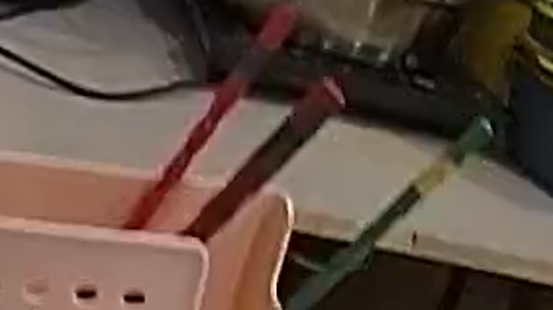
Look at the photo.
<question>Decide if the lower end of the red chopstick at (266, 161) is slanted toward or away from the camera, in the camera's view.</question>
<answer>Away from the camera</answer>
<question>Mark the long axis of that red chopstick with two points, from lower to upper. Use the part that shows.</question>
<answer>(194, 238) and (338, 83)</answer>
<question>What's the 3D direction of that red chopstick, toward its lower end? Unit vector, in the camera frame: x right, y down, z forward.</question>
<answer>x=-0.67, y=0.72, z=0.21</answer>
